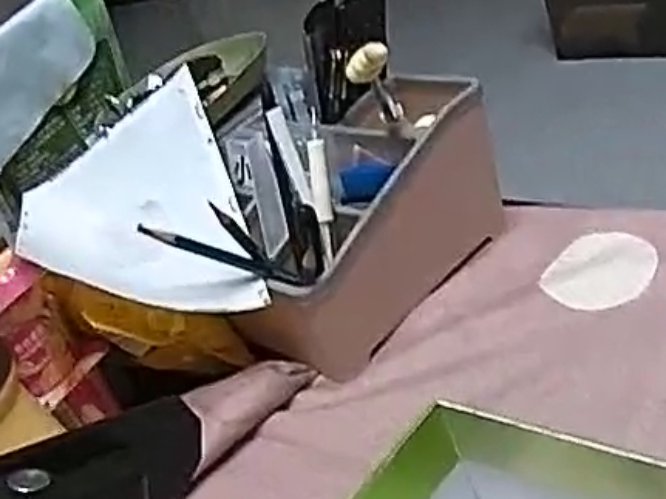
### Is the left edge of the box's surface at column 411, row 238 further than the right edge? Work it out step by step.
Normal (right, down, forward): [0.68, 0.20, -0.71]
Result: No.

